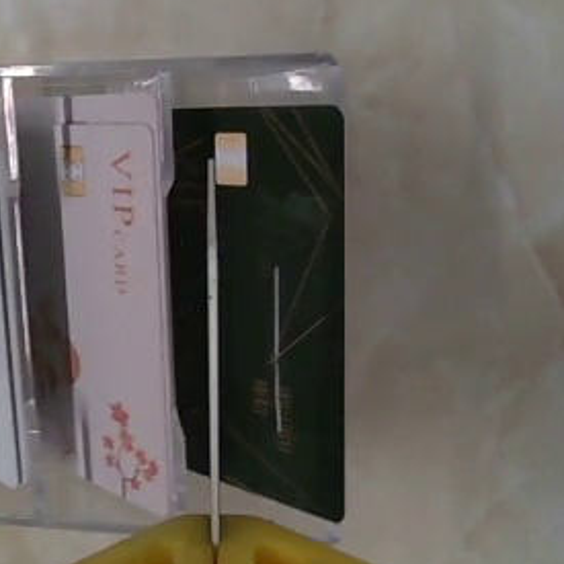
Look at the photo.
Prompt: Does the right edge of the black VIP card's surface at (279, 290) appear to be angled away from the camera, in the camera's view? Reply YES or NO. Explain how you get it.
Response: Normal (right, down, forward): [-0.44, 0.23, -0.87]
Result: NO

